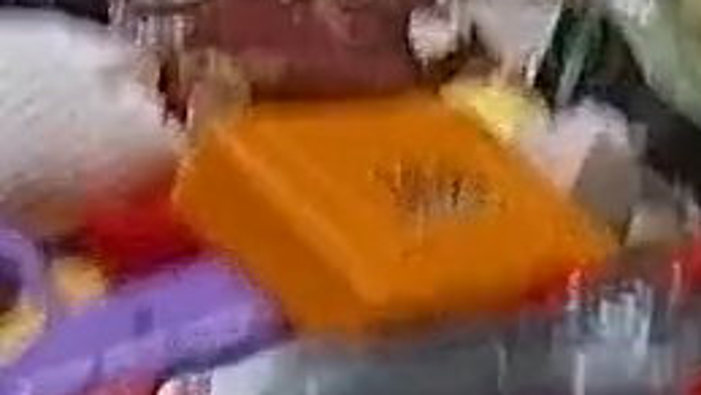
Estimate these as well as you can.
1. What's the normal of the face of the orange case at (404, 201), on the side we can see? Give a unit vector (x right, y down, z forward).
[0.43, -0.79, -0.45]
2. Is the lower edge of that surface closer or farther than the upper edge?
closer
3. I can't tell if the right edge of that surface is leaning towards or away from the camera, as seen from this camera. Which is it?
away from the camera
